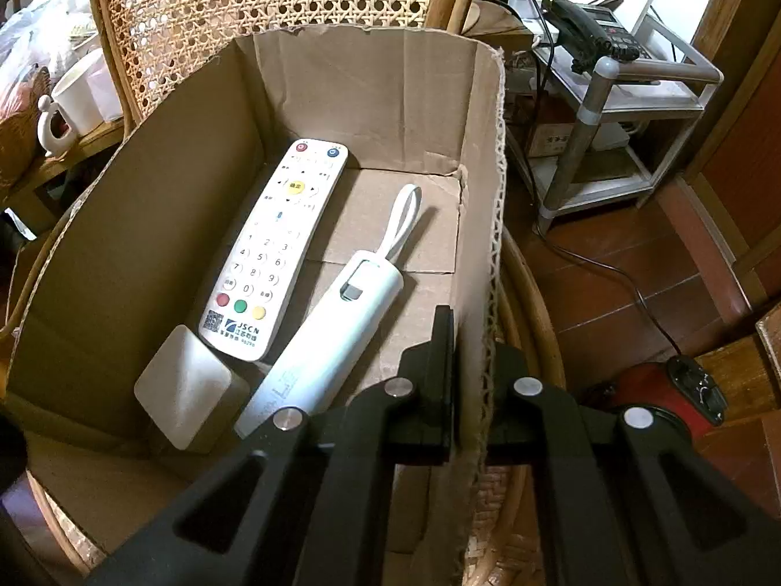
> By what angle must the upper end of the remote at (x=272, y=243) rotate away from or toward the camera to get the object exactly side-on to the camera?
turn it toward the camera by 27°
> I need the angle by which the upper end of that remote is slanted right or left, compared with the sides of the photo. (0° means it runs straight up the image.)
right by 24°
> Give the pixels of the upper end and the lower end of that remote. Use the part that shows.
(x=327, y=135) and (x=229, y=355)
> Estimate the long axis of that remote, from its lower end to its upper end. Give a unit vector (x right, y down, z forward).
(0.22, -0.89, 0.39)
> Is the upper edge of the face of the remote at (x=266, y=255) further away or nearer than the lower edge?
further away
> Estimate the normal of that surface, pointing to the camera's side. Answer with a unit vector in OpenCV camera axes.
(-0.02, -0.41, -0.91)
